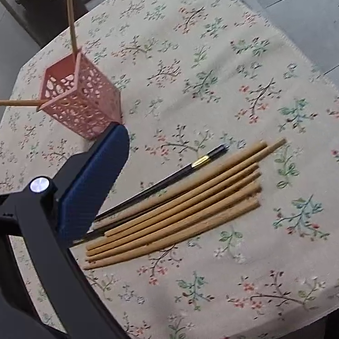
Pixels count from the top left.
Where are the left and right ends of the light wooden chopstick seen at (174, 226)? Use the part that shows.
(85, 256) and (260, 184)

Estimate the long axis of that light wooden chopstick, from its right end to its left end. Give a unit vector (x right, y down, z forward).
[-0.83, 0.44, 0.33]

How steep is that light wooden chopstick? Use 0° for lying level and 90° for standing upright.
0 degrees

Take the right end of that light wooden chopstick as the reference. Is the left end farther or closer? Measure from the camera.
farther

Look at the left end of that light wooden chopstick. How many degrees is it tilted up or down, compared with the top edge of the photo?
down by 22 degrees

